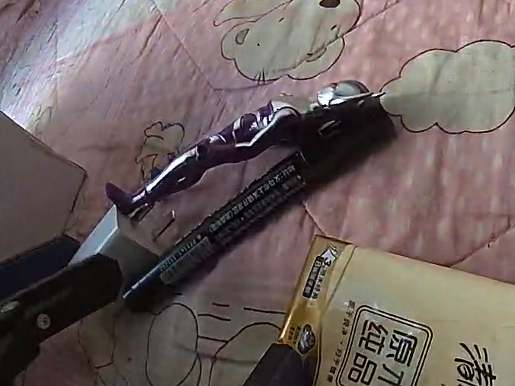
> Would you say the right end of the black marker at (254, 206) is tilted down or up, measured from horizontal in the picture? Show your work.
Ends: right (386, 111); left (130, 309)
Result: Up
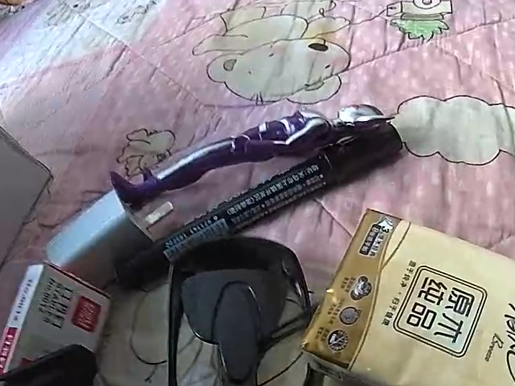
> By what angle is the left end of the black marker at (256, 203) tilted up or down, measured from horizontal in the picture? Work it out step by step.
Ends: left (116, 278); right (400, 137)
Result: Down by 26 degrees
